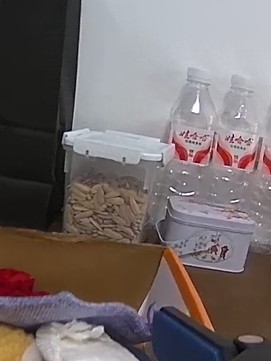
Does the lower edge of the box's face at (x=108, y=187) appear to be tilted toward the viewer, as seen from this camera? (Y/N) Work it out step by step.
Normal (right, down, forward): [-0.17, 0.17, -0.97]
Result: N
